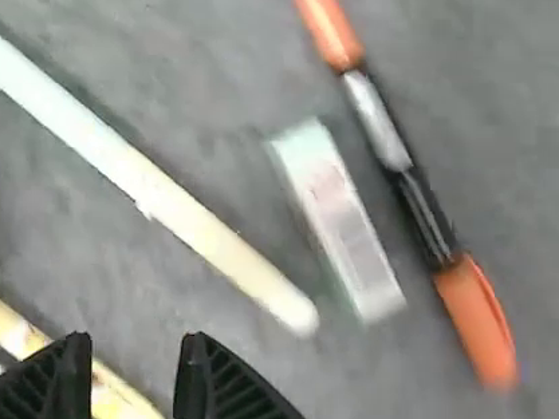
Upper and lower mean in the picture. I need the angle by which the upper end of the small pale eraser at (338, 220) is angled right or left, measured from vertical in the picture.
28 deg left
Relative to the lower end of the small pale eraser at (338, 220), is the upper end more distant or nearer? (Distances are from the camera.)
nearer
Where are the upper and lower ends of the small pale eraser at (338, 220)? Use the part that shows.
(290, 129) and (388, 314)
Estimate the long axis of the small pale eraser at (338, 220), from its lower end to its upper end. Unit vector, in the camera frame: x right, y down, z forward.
(-0.47, -0.86, -0.19)
